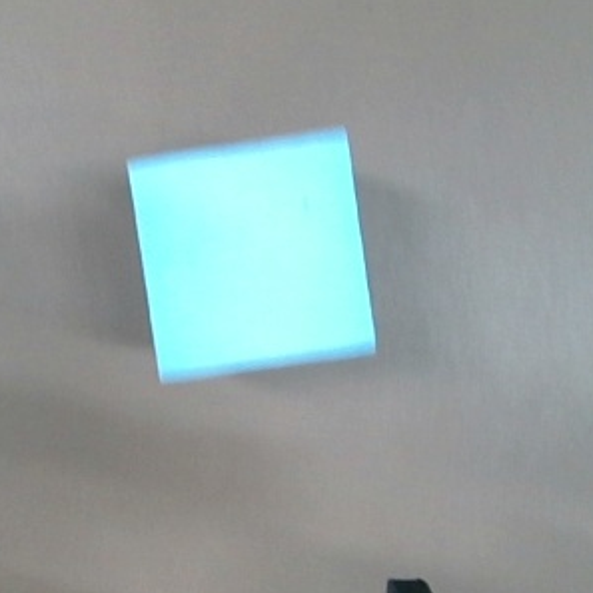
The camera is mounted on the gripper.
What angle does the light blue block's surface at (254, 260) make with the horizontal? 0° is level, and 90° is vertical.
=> 1 degree
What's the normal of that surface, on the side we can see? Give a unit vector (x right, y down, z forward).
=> x=0.04, y=0.04, z=-1.00
